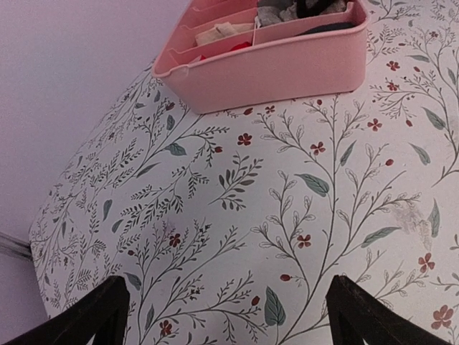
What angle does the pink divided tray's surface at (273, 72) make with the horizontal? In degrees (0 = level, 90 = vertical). 85 degrees
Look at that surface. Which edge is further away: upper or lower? the lower edge
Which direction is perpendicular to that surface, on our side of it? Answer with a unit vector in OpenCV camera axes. (-0.12, 0.93, -0.34)
